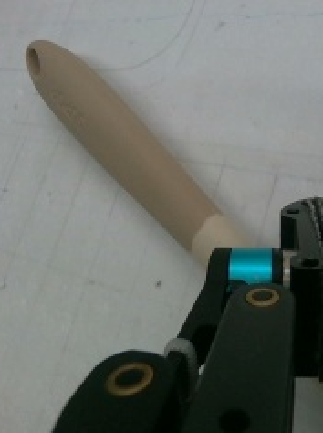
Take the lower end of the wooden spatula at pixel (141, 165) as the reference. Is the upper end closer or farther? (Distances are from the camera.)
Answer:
Farther
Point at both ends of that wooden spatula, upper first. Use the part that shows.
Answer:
(28, 46) and (234, 261)
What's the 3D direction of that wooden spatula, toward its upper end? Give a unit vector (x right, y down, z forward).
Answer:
(-0.61, -0.67, 0.42)
